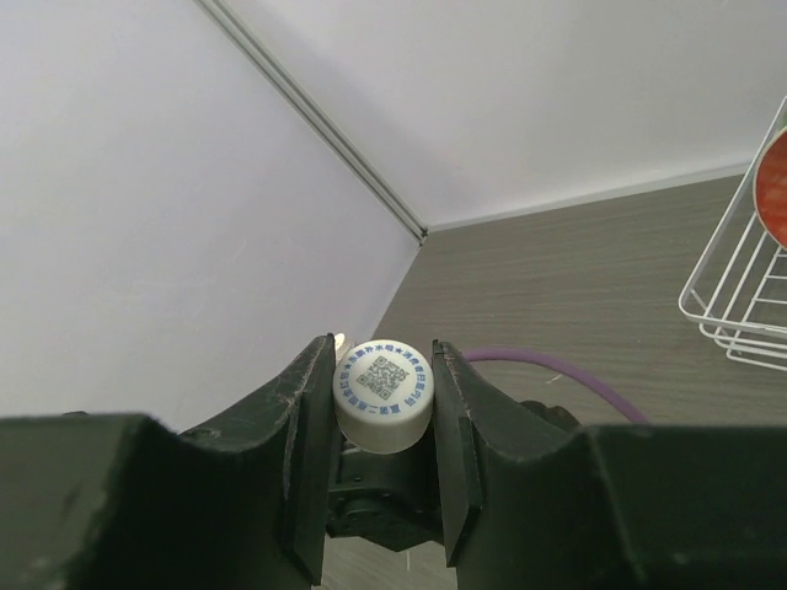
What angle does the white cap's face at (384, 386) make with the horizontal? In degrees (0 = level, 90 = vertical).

41°.

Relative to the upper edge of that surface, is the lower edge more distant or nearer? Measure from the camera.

Nearer.

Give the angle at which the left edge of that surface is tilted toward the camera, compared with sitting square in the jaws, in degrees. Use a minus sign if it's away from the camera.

2

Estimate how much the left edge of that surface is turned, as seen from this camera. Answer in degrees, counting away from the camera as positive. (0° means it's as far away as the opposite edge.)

-1

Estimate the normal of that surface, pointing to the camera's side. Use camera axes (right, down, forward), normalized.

[0.03, -0.68, -0.73]

